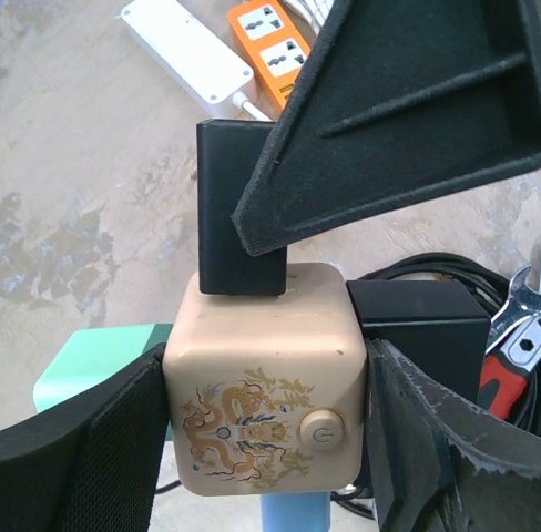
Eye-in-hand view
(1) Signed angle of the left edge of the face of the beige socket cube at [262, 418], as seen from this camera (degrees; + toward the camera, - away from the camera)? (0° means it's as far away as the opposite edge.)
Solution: 1
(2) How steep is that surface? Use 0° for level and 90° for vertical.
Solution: 42°
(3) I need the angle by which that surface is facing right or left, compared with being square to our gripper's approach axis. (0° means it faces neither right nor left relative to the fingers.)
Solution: 5° right
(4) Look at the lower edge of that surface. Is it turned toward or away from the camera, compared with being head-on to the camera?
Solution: away from the camera
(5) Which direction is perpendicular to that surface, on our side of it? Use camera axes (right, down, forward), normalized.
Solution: x=0.02, y=0.33, z=-0.94
